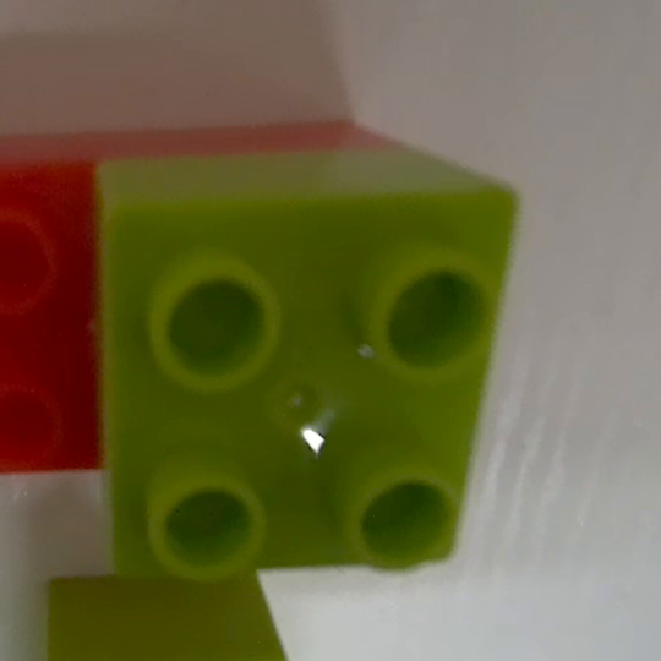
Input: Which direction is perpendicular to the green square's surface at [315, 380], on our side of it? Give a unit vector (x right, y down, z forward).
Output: x=0.30, y=0.26, z=-0.92
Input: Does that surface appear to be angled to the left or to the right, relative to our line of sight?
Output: To the right
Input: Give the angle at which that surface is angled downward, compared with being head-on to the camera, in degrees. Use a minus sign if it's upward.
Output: 19
